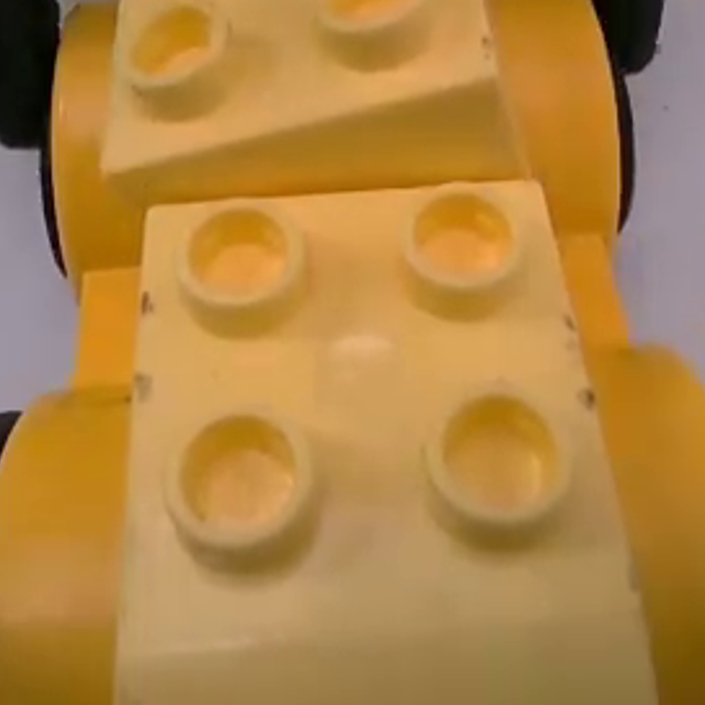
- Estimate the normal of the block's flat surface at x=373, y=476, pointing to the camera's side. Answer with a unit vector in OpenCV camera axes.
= x=-0.03, y=-0.42, z=-0.91
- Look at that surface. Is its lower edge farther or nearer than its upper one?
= nearer
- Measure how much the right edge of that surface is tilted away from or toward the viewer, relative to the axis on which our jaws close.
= 1 deg toward the viewer
